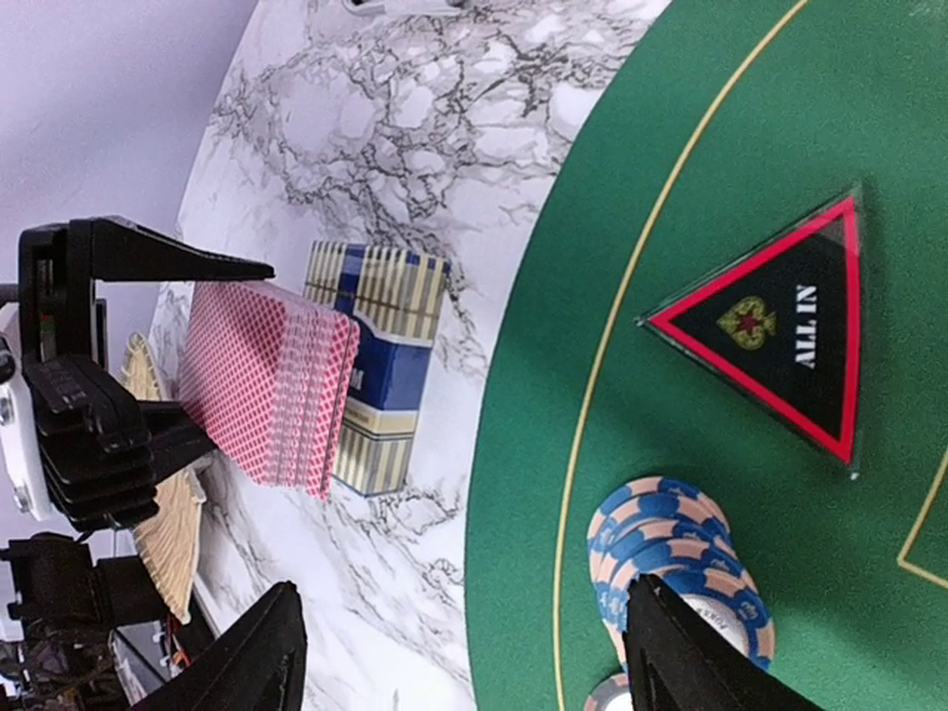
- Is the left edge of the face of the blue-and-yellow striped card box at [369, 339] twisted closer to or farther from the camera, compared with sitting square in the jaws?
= farther
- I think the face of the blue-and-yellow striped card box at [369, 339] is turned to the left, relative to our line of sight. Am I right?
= yes
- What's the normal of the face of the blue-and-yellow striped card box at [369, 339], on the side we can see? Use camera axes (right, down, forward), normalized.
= x=-0.62, y=-0.07, z=-0.79
